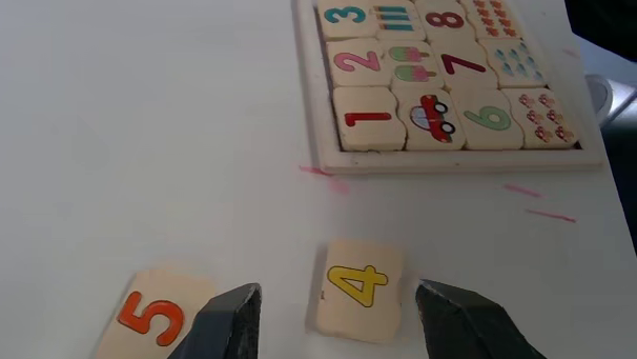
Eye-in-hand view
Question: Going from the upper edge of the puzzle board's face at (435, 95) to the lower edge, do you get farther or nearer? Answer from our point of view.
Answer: Nearer.

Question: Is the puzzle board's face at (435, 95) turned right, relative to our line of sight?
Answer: Yes.

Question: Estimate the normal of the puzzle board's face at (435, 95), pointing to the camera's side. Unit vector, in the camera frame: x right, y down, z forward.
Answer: x=0.14, y=-0.60, z=-0.79

